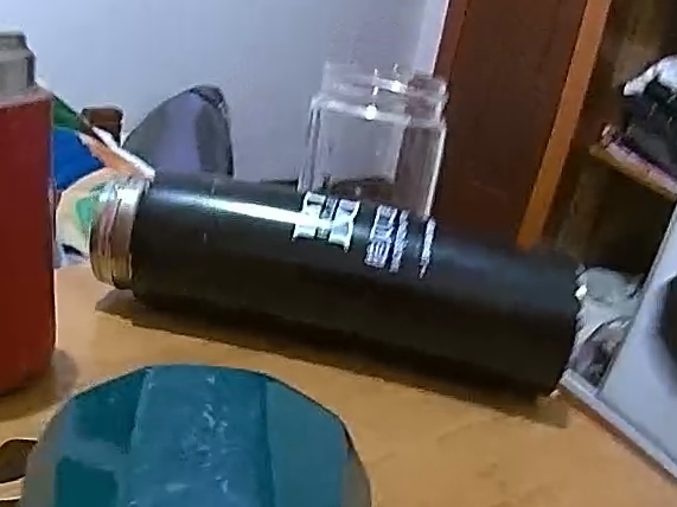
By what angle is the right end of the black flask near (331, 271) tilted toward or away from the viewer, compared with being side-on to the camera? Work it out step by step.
Ends: right (571, 346); left (85, 219)
Axis, left to right (right, down, forward): x=0.97, y=0.25, z=-0.05
Result: 3 degrees toward the viewer

